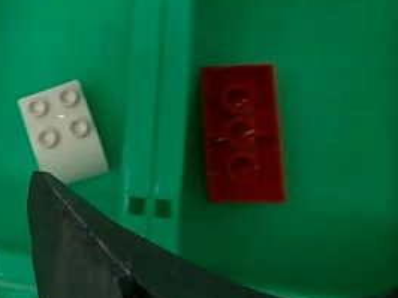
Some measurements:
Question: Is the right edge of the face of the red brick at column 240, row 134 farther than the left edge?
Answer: yes

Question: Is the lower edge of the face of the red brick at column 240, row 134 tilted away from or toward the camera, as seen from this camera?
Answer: toward the camera

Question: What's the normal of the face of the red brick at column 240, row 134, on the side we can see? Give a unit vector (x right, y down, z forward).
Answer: (0.12, -0.13, -0.98)

